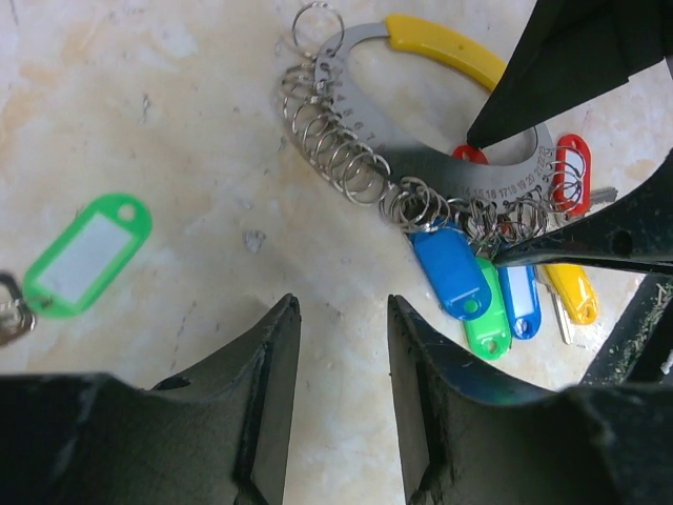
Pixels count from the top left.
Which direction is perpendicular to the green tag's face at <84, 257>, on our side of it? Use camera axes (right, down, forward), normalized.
[0.34, -0.13, -0.93]
